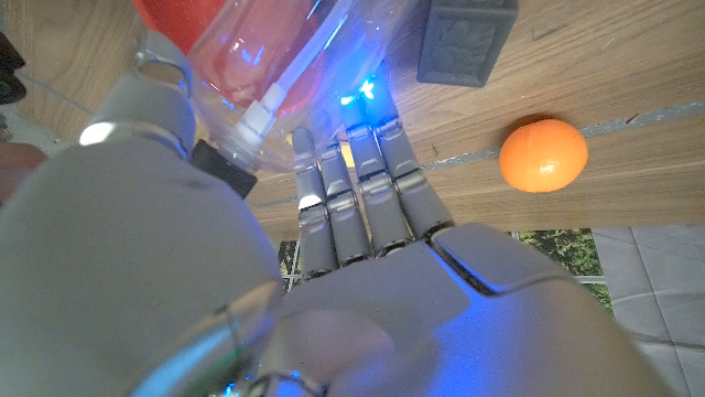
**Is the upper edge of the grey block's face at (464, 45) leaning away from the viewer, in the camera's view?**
No.

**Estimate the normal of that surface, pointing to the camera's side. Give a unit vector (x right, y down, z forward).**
x=-0.24, y=0.87, z=-0.43

